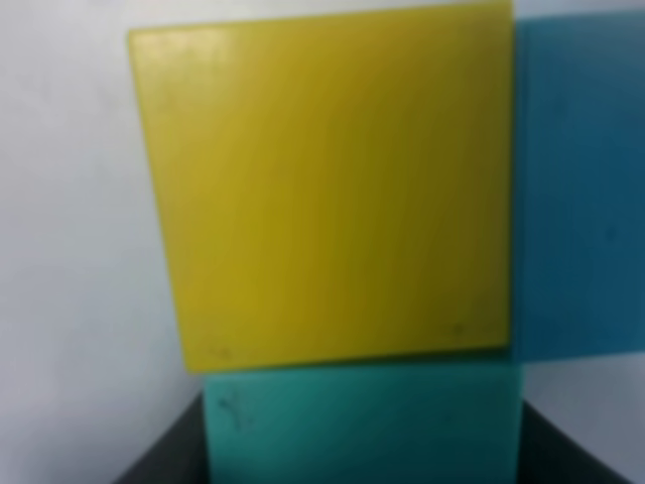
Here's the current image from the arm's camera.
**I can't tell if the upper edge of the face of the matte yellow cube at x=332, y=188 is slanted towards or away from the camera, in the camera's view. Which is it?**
Towards.

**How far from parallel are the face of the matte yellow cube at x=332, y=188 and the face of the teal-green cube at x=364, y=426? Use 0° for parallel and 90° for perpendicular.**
2°.

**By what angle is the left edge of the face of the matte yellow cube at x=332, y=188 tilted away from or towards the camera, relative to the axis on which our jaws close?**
0°.

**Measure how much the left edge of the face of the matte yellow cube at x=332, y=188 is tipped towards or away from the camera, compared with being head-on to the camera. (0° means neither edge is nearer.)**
Towards by 3°.

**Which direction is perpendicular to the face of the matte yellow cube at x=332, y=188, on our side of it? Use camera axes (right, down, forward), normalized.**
x=0.03, y=0.31, z=-0.95

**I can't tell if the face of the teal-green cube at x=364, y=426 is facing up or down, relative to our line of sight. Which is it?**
Down.

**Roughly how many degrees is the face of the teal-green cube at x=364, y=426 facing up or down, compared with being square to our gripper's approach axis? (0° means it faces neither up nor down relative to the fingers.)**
Up by 6°.

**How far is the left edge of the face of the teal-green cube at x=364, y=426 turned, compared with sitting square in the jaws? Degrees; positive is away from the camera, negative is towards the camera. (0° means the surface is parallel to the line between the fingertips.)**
1

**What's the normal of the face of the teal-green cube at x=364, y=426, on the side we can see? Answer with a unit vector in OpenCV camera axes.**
x=0.00, y=0.28, z=-0.96

